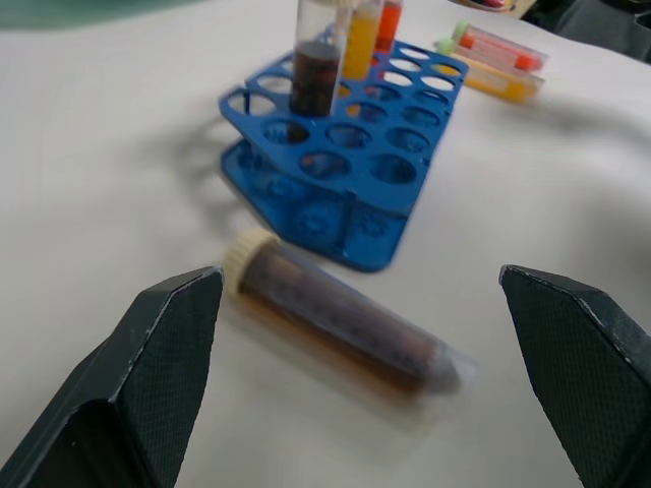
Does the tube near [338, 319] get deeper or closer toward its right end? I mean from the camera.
closer
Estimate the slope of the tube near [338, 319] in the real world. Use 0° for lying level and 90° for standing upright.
0 degrees
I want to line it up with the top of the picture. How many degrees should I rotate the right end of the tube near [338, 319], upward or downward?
turn it upward by 31 degrees
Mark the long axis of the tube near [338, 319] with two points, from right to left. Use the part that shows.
[457, 391] and [228, 252]
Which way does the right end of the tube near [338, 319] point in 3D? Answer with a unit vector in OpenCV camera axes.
(0.84, 0.47, -0.28)
